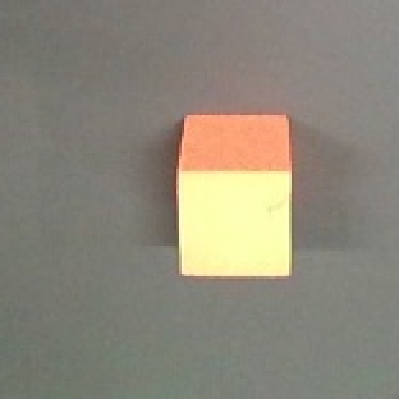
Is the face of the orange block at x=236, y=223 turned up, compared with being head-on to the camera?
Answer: no
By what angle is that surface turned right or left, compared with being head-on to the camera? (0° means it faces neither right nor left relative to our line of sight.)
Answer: left by 1 deg
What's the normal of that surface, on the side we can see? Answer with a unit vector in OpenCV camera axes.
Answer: x=-0.04, y=0.53, z=-0.85
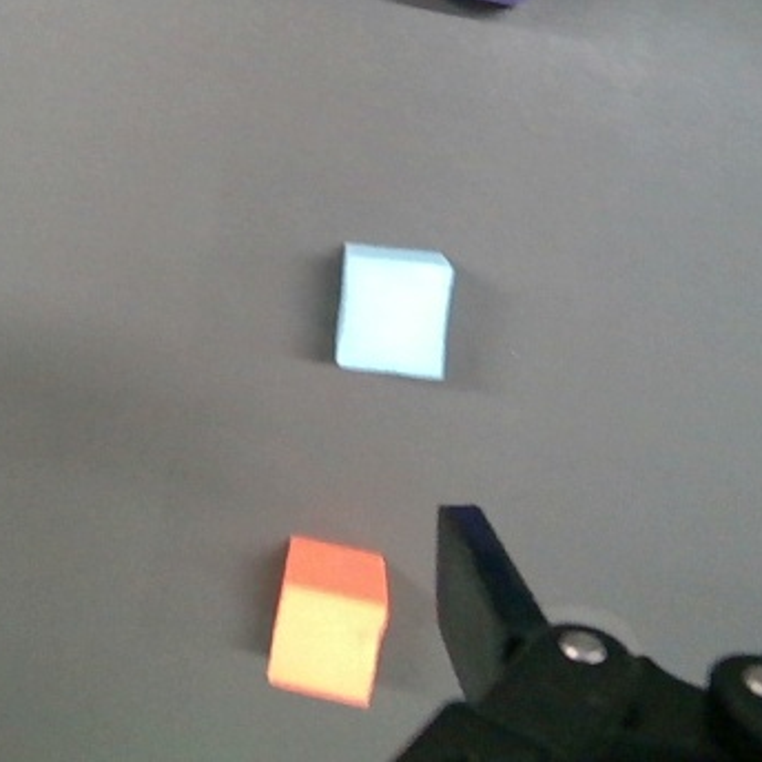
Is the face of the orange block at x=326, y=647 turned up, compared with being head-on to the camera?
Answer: no
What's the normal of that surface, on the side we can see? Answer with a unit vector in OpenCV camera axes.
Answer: x=0.05, y=0.27, z=-0.96
